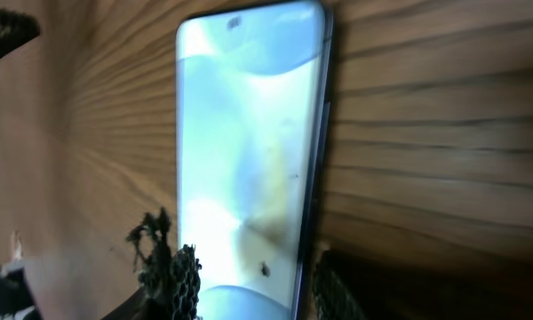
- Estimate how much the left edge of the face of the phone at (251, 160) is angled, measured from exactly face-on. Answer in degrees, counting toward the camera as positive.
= -43
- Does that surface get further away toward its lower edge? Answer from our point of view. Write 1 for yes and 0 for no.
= 1
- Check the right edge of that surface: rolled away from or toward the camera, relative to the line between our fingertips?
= Toward
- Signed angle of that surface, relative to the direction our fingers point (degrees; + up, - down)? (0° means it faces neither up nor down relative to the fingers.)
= 16
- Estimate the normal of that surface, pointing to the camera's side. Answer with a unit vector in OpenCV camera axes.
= (-0.64, 0.12, -0.76)
